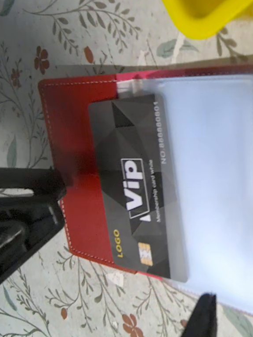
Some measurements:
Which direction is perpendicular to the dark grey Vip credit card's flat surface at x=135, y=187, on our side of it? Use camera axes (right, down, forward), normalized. [-0.70, 0.30, -0.65]
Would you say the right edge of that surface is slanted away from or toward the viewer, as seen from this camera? Toward the viewer.
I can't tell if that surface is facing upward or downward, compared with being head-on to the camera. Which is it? Downward.
